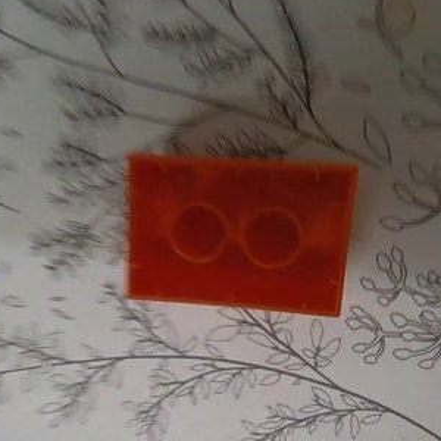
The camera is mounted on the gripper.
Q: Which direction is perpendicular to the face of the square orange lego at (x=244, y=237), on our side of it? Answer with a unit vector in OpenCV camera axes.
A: x=-0.12, y=0.10, z=-0.99
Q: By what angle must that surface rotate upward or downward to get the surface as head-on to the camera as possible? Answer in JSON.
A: {"turn": "up", "degrees": 7}
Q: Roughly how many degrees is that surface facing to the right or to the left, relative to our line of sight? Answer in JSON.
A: {"direction": "left", "degrees": 4}
